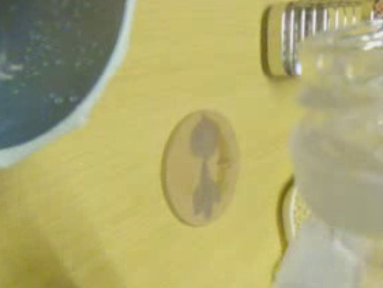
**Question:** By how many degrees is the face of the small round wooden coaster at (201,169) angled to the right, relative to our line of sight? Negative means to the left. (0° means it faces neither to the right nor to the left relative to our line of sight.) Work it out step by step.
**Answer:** Normal (right, down, forward): (0.73, -0.08, -0.68)
Result: 48

